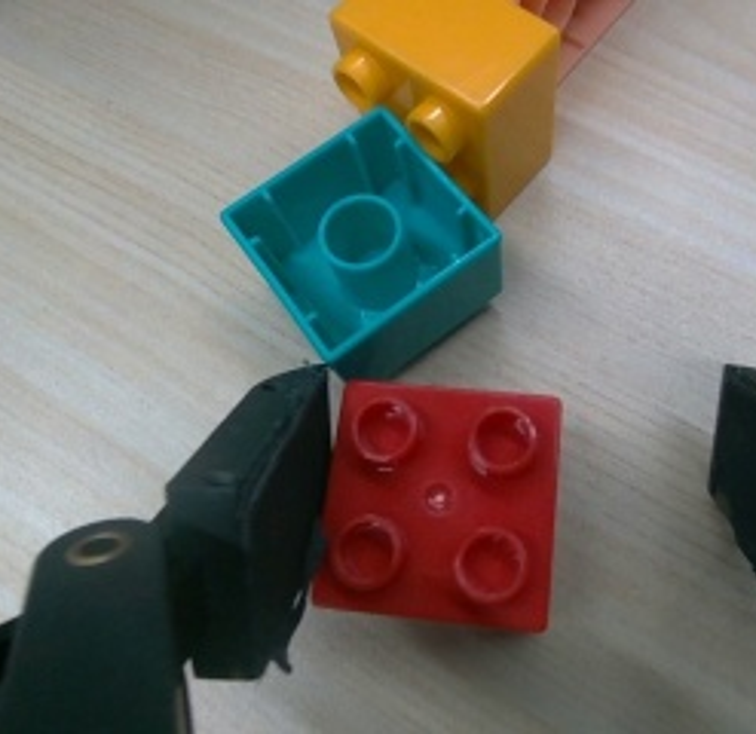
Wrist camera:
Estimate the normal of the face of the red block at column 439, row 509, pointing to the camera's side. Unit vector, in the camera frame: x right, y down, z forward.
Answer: [-0.28, -0.26, -0.92]
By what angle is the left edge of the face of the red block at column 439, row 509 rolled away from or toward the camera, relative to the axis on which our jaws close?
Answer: 9° away from the camera
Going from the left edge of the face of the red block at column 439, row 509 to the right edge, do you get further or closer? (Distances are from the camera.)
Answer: closer
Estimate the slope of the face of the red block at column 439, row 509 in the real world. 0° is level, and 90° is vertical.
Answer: 6°
